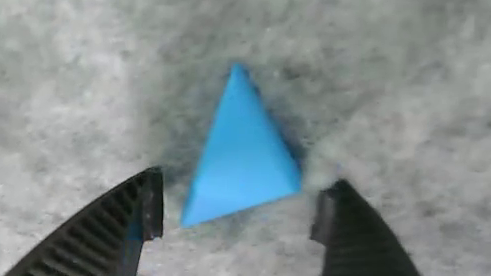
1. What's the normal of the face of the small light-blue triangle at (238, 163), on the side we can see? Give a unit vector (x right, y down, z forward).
x=-0.01, y=0.55, z=-0.83
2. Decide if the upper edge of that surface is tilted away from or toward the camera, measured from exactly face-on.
toward the camera
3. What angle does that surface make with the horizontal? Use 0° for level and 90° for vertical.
4 degrees
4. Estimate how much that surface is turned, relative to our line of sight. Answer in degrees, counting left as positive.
2
